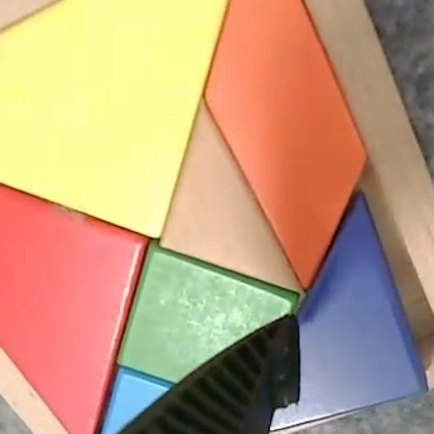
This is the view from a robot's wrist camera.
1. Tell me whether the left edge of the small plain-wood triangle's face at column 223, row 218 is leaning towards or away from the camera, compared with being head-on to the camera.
Away.
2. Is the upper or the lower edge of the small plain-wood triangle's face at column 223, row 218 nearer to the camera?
Upper.
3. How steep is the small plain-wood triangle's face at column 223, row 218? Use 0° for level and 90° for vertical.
1 degree.
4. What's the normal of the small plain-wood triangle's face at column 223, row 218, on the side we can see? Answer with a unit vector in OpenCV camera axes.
[-0.24, 0.37, -0.90]
